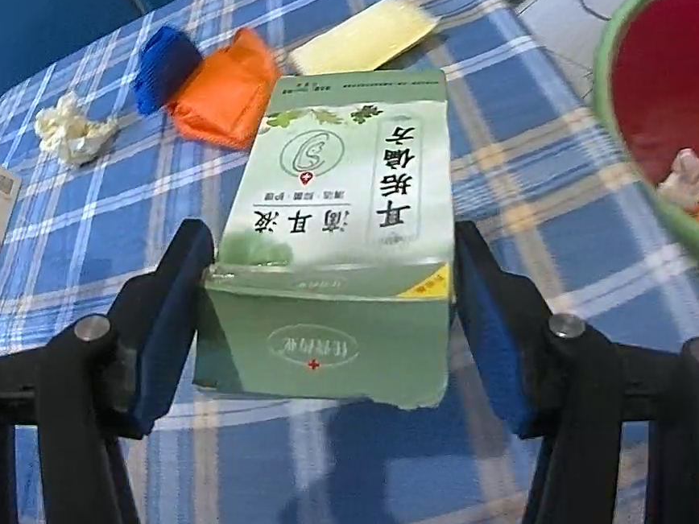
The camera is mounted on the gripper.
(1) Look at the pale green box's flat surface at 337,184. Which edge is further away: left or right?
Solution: Left
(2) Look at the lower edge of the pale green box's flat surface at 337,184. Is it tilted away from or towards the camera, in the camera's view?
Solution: Towards
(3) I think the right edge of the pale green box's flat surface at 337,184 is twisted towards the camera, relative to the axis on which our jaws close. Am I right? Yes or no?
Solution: Yes
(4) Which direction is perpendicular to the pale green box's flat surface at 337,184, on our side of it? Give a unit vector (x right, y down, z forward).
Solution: (-0.16, -0.51, -0.85)
